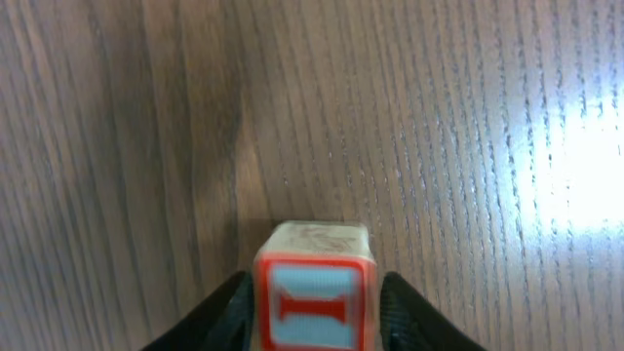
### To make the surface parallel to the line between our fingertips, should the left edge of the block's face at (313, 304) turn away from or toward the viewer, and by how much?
turn it toward the viewer by 4°

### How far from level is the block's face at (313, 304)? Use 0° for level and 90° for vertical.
7°

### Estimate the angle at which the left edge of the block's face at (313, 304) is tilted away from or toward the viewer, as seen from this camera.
away from the viewer by 5°

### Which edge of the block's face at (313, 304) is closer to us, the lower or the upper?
the upper edge

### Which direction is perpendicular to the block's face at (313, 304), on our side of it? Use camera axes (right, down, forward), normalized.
[-0.09, 0.15, -0.98]

